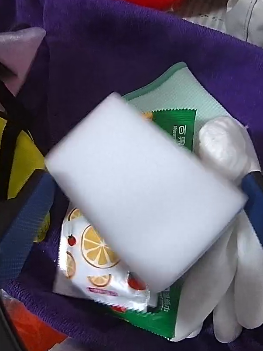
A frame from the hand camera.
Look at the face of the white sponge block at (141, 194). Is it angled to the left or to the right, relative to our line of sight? to the left
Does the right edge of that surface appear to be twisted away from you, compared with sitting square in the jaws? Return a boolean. false
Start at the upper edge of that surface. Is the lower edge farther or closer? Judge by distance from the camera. closer
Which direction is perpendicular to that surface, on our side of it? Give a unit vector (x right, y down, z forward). (-0.21, -0.30, -0.93)
